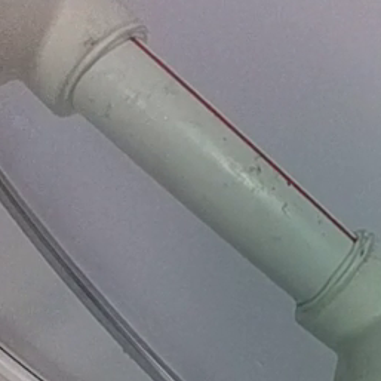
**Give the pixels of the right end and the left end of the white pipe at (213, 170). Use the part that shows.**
(330, 279) and (97, 61)

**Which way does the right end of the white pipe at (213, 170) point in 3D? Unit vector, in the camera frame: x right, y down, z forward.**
[0.74, 0.67, -0.08]

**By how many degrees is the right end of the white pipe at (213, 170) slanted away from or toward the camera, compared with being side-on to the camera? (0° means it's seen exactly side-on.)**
toward the camera by 5 degrees

